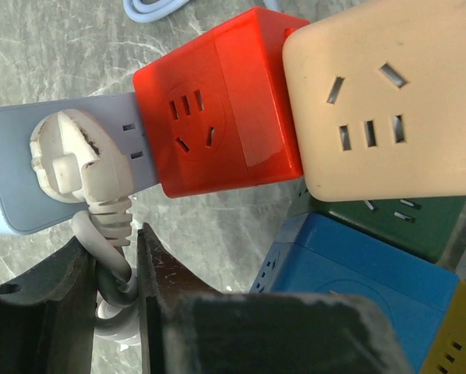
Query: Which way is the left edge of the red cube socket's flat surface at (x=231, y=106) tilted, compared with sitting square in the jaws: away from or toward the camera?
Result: Away from the camera
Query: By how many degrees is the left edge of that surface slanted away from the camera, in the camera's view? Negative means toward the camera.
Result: 27
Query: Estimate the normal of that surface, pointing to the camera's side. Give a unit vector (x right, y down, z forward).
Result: [-0.45, 0.25, -0.85]
